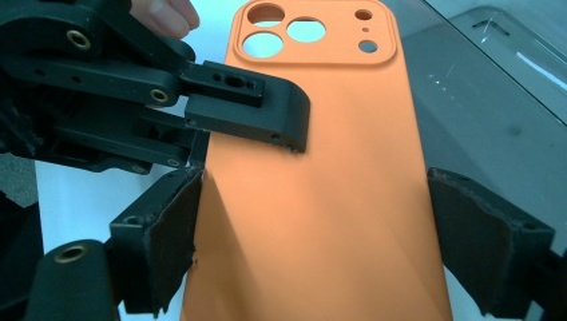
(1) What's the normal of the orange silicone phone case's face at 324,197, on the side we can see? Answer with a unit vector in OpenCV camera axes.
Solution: x=-0.05, y=-0.42, z=-0.91
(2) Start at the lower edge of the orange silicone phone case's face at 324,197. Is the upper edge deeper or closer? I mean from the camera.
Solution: Deeper
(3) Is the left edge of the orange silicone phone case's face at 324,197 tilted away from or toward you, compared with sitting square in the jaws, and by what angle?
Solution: Away from me by 3 degrees
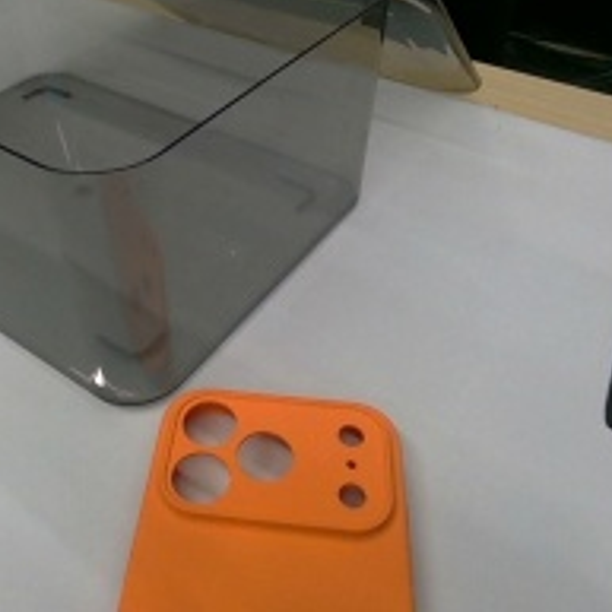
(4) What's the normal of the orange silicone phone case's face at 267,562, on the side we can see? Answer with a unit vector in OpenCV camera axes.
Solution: x=0.04, y=-0.68, z=-0.74
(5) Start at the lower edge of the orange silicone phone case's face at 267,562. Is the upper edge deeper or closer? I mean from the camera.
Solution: Deeper
